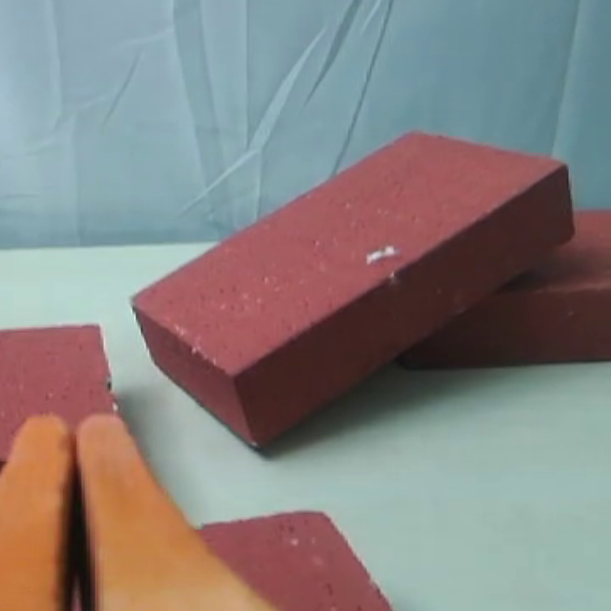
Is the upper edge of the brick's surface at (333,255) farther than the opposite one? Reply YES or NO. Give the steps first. Normal (right, down, forward): [-0.22, -0.81, -0.55]
Result: YES
